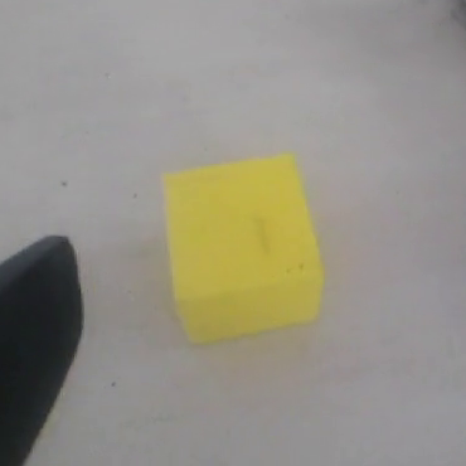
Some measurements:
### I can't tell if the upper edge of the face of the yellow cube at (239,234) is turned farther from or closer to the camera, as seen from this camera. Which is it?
Farther.

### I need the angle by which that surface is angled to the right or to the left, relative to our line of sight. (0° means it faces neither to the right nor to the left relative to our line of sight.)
Left by 3 deg.

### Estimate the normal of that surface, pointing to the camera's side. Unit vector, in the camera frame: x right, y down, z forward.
(-0.06, -0.45, -0.89)

